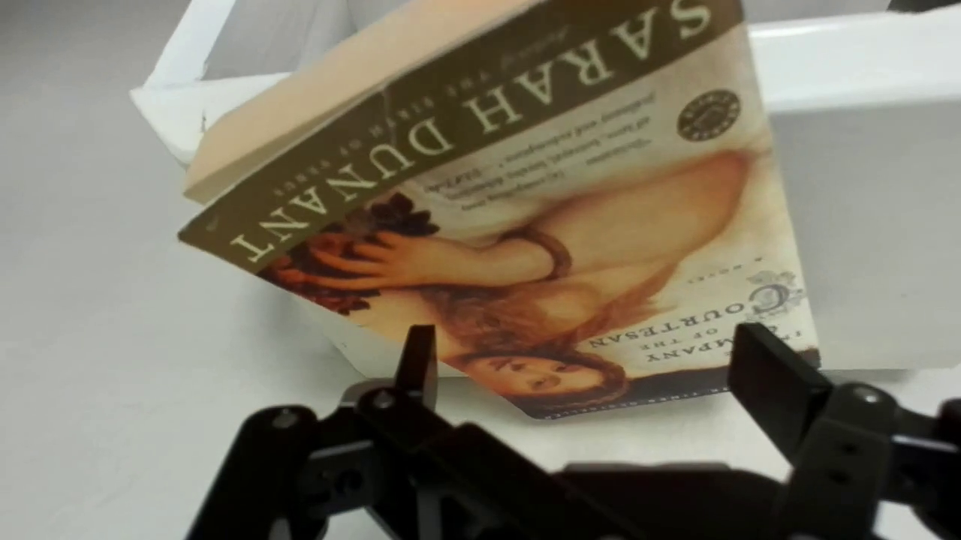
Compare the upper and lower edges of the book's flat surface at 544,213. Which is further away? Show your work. Normal (right, down, forward): x=0.01, y=0.82, z=-0.58
Result: Lower
